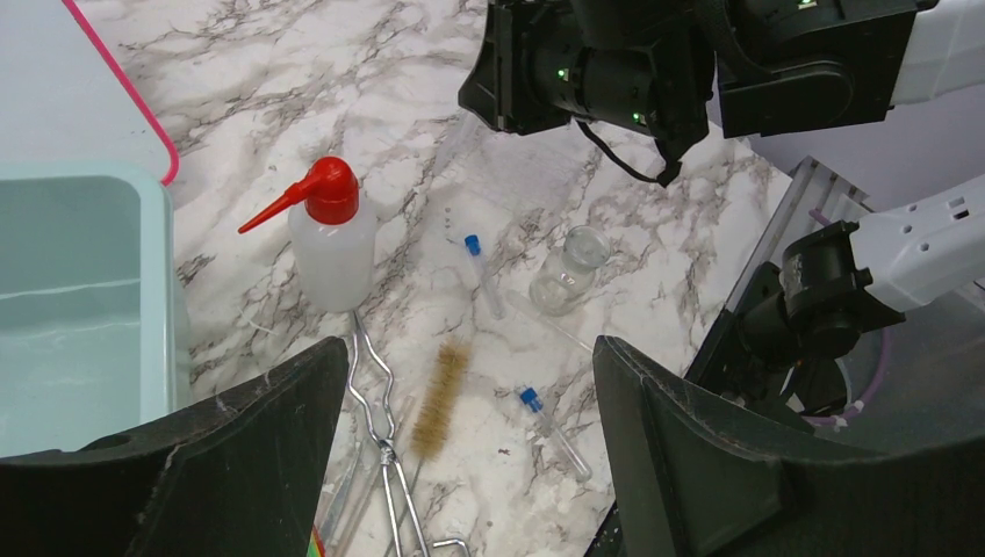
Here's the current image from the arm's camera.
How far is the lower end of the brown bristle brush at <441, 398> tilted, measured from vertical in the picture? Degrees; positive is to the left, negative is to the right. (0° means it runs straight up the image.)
18
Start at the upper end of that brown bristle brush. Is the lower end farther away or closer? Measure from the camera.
Closer.
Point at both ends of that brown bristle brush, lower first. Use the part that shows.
<421, 459> and <459, 339>
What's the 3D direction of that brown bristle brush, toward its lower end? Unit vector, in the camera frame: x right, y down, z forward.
x=-0.25, y=0.83, z=-0.49
